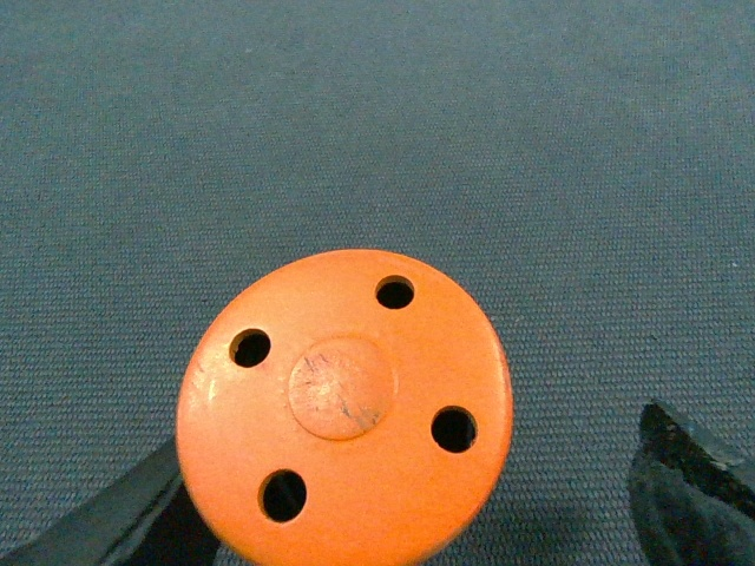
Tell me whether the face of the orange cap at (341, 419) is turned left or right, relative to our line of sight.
Left
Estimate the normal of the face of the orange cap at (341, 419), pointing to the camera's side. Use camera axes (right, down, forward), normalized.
[-0.08, -0.39, -0.92]
